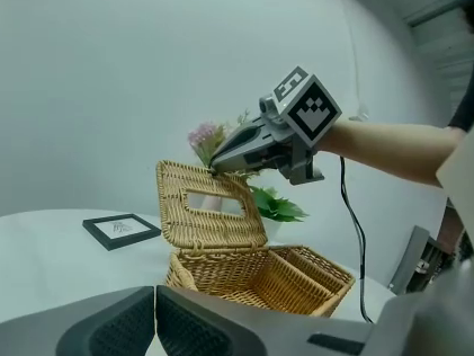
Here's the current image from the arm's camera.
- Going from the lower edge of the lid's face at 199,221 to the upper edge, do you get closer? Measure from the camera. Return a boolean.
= false
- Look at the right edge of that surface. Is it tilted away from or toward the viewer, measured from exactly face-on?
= away from the viewer
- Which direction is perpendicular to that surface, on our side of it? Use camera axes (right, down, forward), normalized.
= [0.63, -0.56, -0.54]
